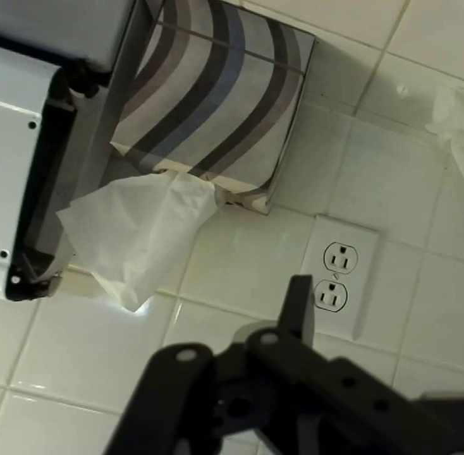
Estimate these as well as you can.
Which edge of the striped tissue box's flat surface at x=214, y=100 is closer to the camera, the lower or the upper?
Lower
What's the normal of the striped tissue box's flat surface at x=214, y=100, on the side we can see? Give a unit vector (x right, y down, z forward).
x=-0.11, y=-0.12, z=-0.99
